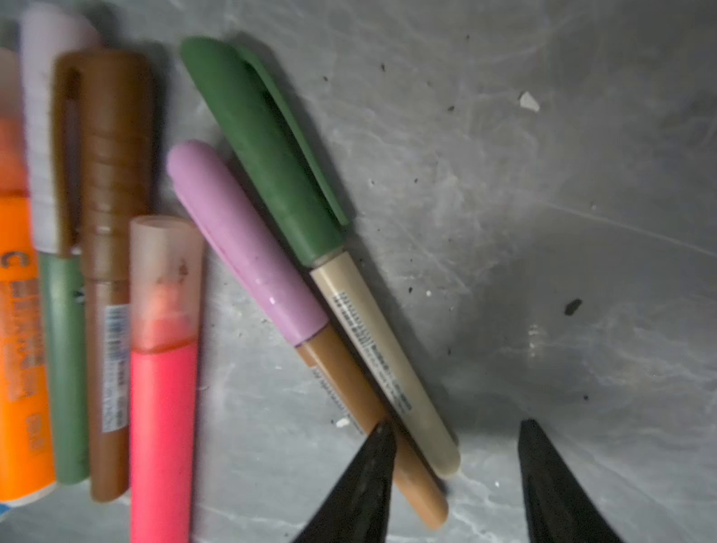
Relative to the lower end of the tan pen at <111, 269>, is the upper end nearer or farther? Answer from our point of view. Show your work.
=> Ends: upper <119, 46>; lower <101, 504>
Axis, lower to upper (right, down, forward): x=0.20, y=-0.93, z=-0.32
Result: nearer
